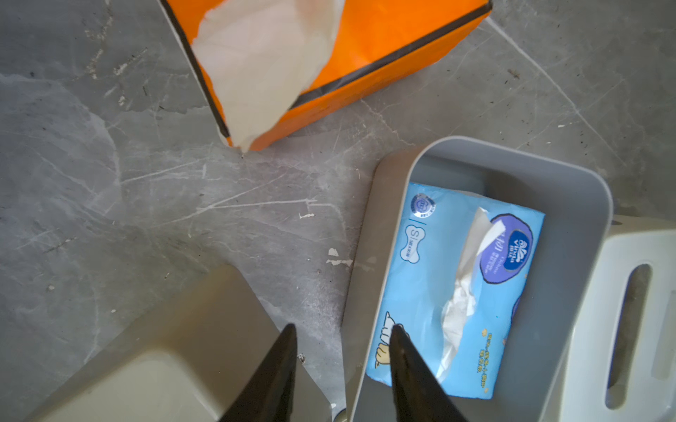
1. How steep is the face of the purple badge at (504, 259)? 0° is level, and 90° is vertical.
6 degrees.
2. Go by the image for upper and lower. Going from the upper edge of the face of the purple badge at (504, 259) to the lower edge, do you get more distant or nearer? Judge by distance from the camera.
More distant.
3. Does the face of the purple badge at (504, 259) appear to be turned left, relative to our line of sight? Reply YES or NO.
NO
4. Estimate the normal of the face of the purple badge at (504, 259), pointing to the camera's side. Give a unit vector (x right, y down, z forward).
(0.15, 0.23, -0.96)
